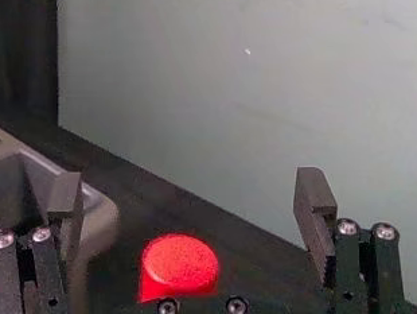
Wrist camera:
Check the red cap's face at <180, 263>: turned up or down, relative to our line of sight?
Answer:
up
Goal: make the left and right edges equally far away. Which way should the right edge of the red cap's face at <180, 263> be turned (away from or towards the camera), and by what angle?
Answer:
turn it 5° towards the camera
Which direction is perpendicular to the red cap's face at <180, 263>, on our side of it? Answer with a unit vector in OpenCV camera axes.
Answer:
[0.09, -0.82, -0.57]
